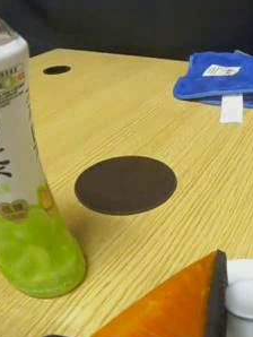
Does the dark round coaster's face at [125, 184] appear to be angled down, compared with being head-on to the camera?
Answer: No.
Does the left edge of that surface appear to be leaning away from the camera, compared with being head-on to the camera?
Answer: Yes.
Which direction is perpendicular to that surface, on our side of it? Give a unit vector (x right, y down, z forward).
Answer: (-0.15, -0.81, -0.57)
